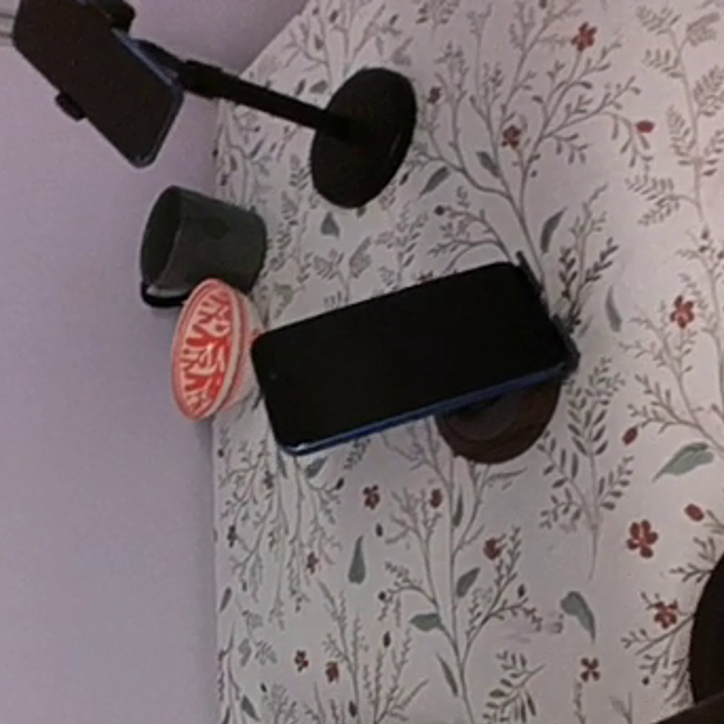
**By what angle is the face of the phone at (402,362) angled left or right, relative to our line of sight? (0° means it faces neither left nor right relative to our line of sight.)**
3 deg left

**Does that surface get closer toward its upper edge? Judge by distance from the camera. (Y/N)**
N

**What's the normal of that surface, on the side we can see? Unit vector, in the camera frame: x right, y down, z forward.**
x=-0.09, y=-0.56, z=-0.83

